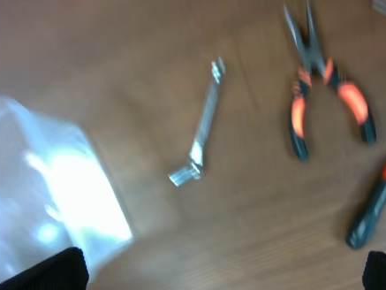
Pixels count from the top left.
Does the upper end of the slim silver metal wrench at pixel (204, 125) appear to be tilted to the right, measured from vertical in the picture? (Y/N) Y
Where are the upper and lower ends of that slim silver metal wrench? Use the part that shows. (222, 58) and (187, 189)
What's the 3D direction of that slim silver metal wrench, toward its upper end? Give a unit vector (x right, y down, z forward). [0.26, -0.97, 0.00]
